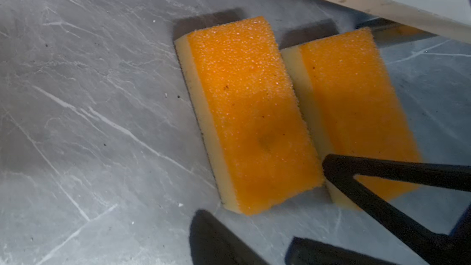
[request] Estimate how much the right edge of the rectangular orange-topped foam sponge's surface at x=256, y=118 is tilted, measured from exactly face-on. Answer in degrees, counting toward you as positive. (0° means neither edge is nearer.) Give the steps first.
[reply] Normal (right, down, forward): [0.68, -0.02, -0.73]
Result: -46
